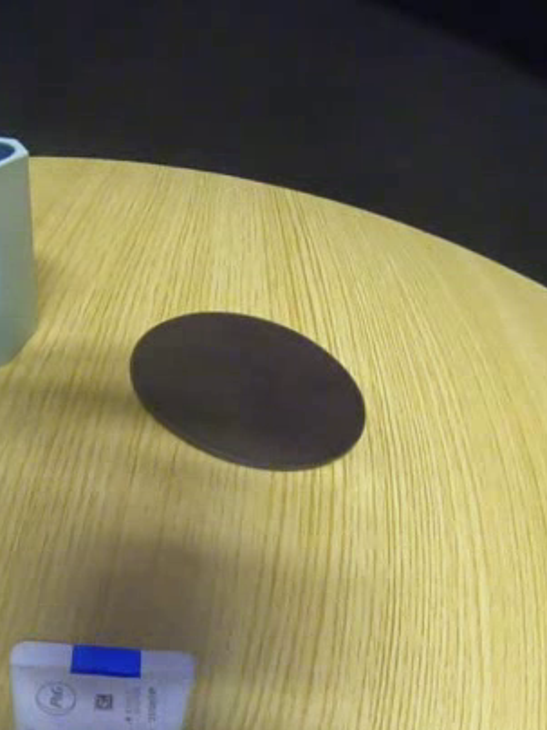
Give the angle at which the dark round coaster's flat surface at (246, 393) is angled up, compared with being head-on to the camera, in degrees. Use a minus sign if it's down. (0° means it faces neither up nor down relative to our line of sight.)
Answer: 45
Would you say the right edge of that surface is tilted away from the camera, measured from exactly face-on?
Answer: yep
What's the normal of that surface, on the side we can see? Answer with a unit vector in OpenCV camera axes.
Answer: (0.27, -0.72, -0.64)
